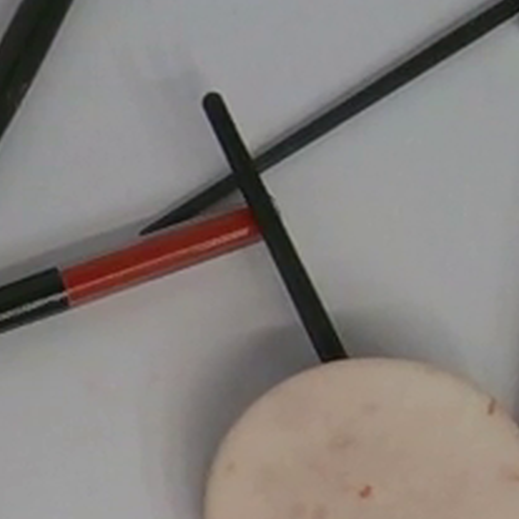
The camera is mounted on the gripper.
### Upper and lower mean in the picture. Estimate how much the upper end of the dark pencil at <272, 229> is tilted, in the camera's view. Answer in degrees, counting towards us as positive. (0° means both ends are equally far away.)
-6

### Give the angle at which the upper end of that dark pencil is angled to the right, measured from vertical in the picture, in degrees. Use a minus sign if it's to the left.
-25

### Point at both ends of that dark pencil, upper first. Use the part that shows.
<208, 94> and <335, 362>

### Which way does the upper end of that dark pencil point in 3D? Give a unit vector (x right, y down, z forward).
x=-0.44, y=-0.90, z=0.08

